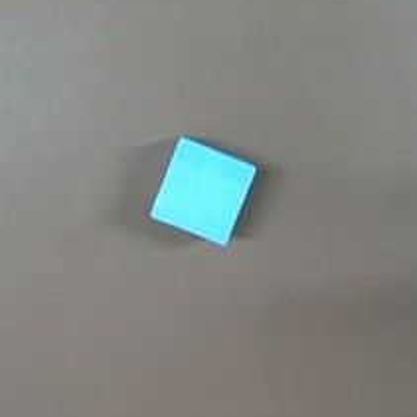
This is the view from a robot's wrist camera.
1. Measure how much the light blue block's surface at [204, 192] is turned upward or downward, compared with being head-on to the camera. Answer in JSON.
{"direction": "down", "degrees": 5}
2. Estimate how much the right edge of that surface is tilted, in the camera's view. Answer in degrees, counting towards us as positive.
-1
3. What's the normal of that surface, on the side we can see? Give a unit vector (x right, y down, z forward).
x=0.03, y=0.11, z=-0.99
